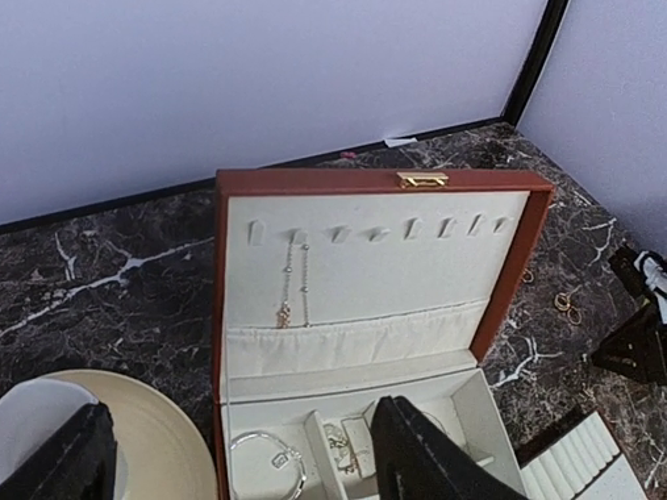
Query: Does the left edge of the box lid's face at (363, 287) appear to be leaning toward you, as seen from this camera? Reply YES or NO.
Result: YES
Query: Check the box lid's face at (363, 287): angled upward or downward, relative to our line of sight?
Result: down
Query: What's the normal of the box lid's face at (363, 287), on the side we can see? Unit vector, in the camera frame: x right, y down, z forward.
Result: (0.31, 0.55, -0.78)
